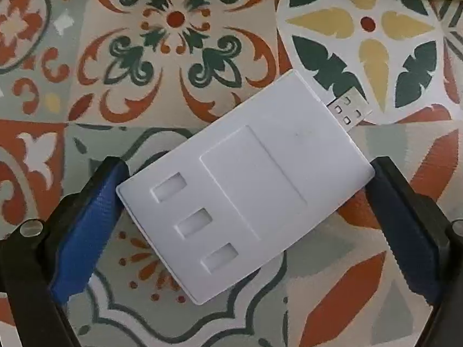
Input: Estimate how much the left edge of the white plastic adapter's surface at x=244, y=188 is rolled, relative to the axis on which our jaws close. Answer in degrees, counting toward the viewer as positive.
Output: 1
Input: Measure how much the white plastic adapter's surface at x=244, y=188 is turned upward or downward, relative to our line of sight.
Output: 0°
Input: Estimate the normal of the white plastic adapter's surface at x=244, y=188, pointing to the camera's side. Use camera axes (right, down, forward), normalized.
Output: x=-0.01, y=-0.05, z=-1.00
